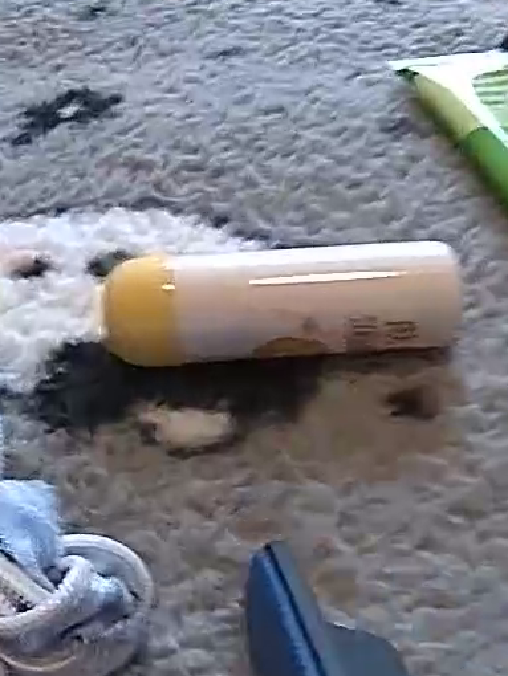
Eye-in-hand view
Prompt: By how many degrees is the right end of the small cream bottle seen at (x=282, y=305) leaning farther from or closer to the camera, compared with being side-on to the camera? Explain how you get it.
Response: Ends: right (x=460, y=289); left (x=103, y=322)
Axis, left to right (right, down, forward): x=1.00, y=-0.09, z=-0.04
Result: 0 deg

